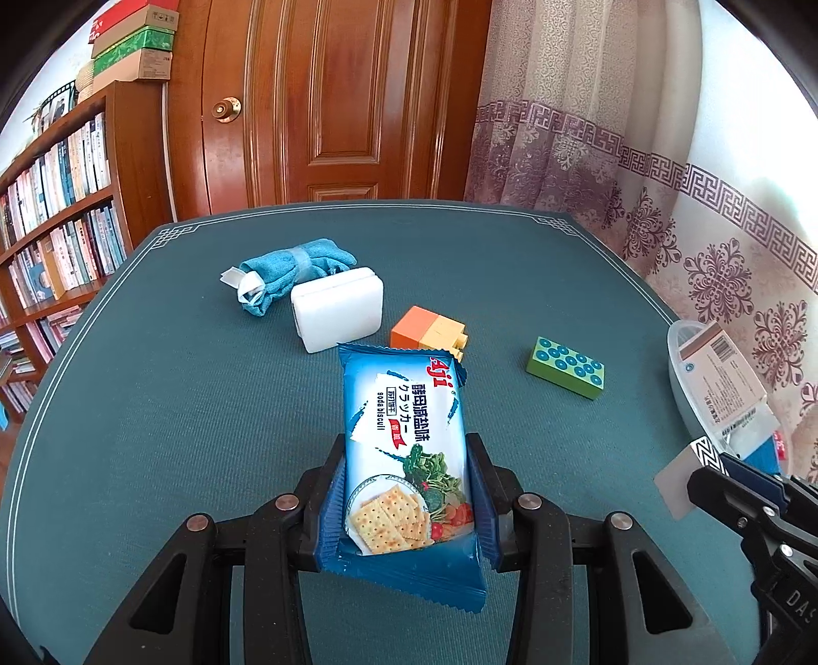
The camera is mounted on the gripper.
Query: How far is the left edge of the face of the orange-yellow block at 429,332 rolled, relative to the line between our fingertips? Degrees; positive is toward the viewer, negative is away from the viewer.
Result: 5
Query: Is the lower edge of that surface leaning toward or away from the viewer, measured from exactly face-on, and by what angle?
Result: 48° toward
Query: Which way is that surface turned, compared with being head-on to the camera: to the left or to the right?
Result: right
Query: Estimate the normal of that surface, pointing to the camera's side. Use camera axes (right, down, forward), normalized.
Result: (0.09, -0.73, -0.67)
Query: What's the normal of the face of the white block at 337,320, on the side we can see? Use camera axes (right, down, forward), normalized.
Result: (0.49, 0.59, -0.64)
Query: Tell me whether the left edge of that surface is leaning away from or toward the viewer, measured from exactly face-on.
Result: toward
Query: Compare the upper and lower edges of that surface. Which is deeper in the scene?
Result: lower
